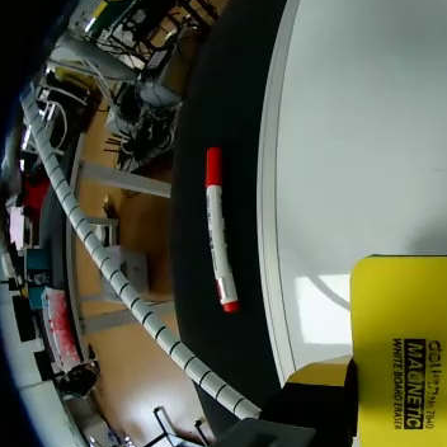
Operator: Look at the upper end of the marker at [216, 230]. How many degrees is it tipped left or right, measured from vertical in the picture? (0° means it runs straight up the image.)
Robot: Left by 6 degrees
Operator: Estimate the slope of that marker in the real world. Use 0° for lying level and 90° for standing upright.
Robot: 0 degrees
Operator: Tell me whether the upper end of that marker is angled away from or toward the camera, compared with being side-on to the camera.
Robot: Away
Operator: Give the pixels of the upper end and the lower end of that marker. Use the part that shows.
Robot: [213, 147] and [231, 312]
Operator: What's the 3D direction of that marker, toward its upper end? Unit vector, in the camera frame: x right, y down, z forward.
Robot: [-0.12, -0.96, 0.23]
